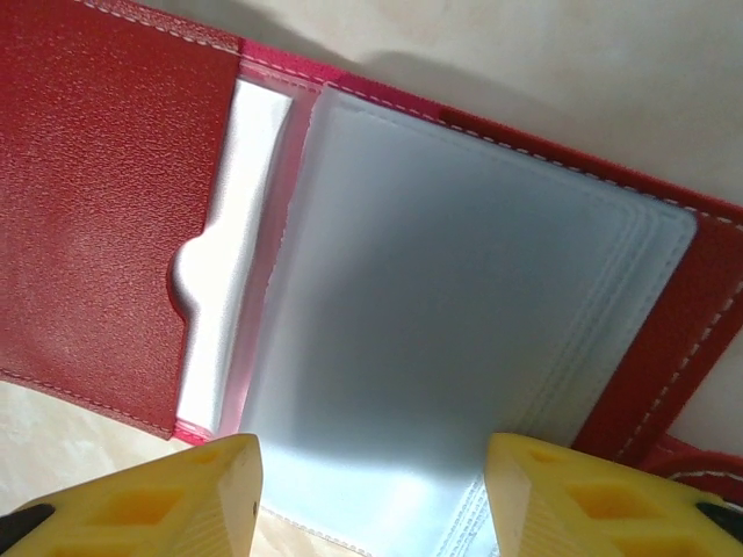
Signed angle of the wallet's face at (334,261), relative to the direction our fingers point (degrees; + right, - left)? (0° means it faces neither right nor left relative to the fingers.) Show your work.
Normal (right, down, forward): [-0.32, 0.24, -0.91]
Fingers: [0.00, -0.42, 0.91]
Result: -19
